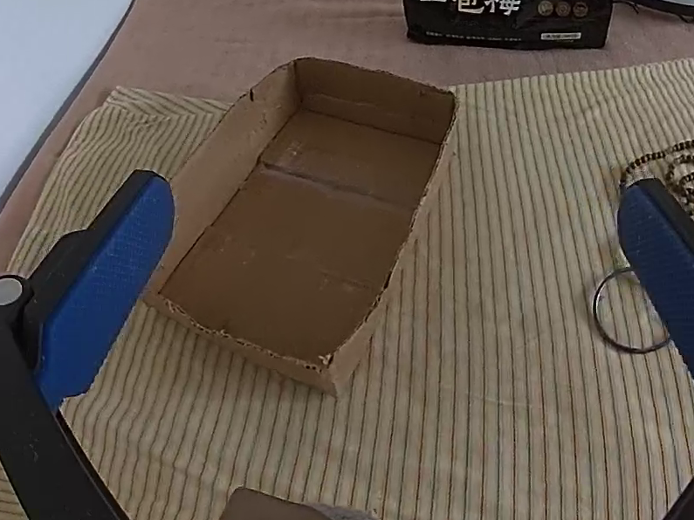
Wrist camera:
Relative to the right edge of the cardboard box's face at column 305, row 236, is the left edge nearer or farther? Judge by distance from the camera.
farther
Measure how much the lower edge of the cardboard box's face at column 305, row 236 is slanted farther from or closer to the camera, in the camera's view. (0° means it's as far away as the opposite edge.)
35 deg closer
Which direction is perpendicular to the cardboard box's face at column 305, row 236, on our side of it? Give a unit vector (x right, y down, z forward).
(-0.09, -0.53, -0.84)
